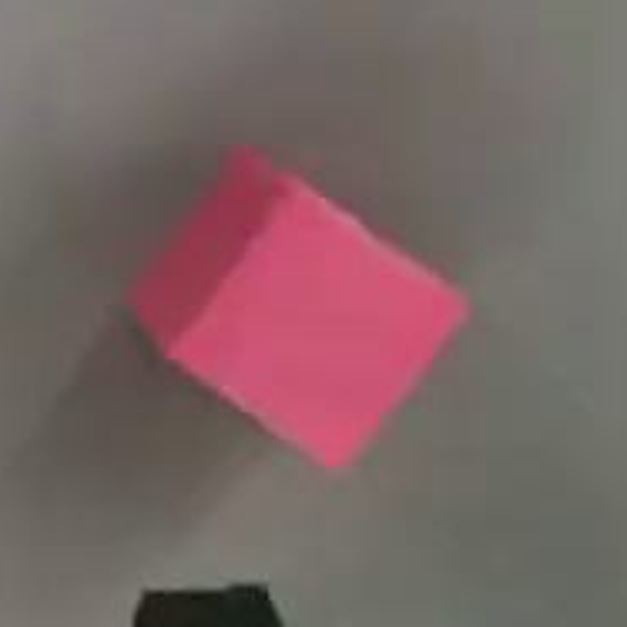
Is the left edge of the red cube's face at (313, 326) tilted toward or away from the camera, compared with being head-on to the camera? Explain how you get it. Normal (right, down, forward): (0.31, 0.29, -0.90)
Result: toward
